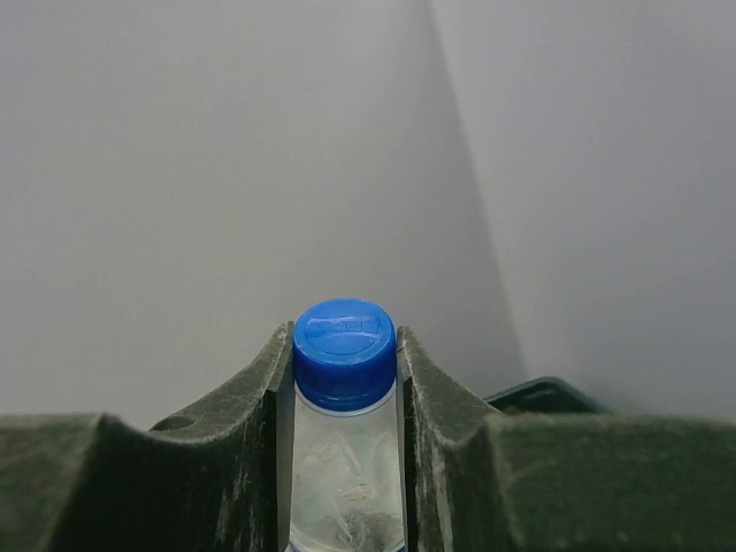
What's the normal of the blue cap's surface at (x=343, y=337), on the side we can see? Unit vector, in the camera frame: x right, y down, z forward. x=0.04, y=-0.80, z=-0.60
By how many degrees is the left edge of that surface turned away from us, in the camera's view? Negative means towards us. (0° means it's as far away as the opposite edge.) -1
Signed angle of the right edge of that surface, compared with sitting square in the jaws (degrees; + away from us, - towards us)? 4
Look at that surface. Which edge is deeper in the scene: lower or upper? upper
